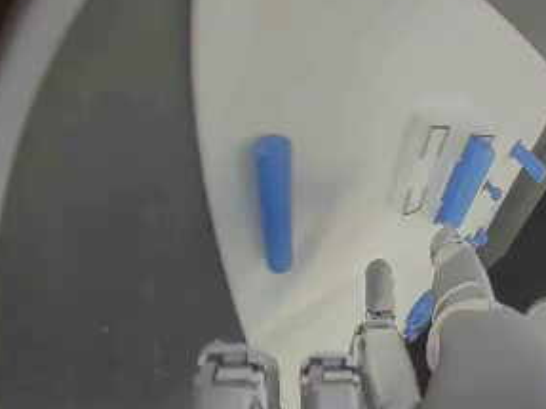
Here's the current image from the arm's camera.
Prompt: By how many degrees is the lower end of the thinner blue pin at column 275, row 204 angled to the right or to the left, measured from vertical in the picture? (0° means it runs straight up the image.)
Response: 3 deg to the right

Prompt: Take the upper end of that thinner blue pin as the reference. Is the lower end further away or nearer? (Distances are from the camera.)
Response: further away

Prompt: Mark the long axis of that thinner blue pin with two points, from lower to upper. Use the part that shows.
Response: column 281, row 272 and column 274, row 135

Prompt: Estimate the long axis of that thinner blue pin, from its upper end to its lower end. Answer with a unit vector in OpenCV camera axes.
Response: x=0.08, y=0.83, z=0.56

